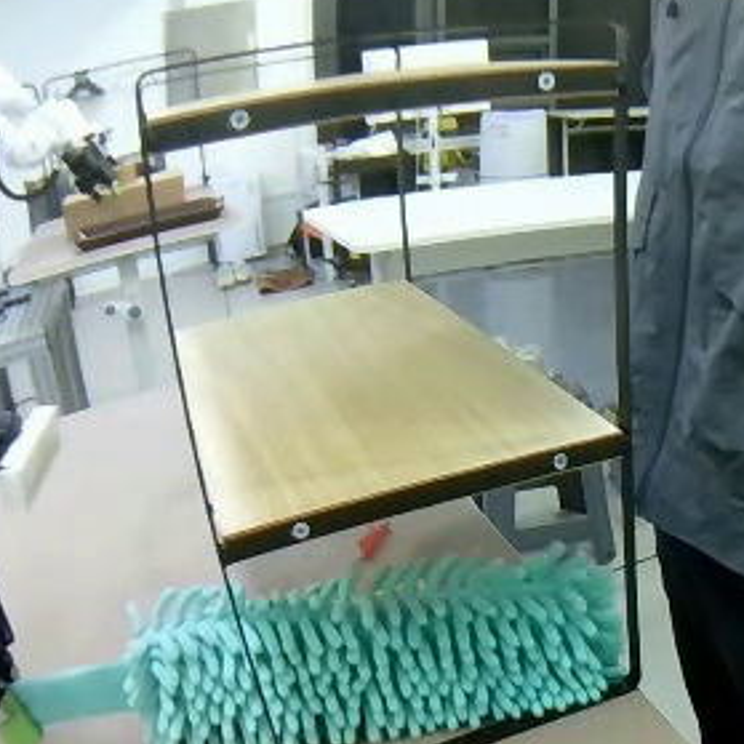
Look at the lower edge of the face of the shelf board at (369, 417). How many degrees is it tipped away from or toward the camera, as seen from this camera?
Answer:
69° toward.
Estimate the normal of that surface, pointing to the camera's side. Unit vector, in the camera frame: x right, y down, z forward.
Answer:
x=-0.13, y=-0.94, z=-0.31
